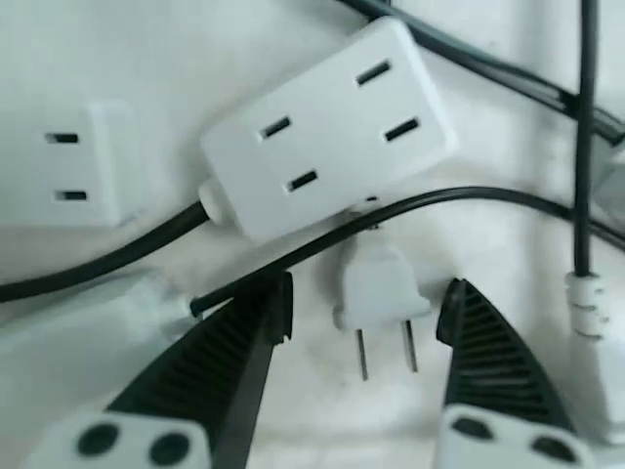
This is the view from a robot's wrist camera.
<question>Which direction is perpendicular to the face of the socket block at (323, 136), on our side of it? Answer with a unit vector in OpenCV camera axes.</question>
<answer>(-0.14, 0.22, -0.97)</answer>
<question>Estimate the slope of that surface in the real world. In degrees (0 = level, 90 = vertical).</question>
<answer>9 degrees</answer>
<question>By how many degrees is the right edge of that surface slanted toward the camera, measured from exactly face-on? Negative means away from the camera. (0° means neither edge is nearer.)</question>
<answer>6</answer>
